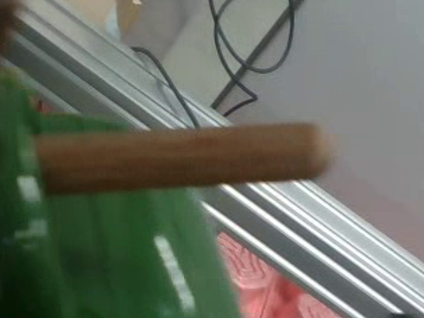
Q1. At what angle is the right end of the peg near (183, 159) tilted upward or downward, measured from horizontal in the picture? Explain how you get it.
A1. Ends: right (331, 151); left (39, 167)
Result: Upward by 3 degrees.

